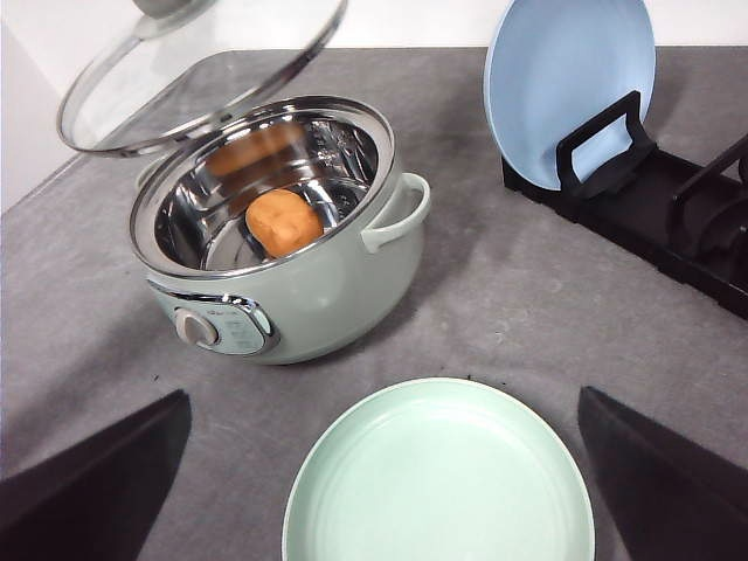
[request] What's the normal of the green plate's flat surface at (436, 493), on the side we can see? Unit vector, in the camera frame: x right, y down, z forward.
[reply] [-0.25, -0.61, -0.75]
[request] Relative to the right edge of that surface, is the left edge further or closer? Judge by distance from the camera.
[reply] Further
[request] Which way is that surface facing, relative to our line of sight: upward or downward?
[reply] Upward
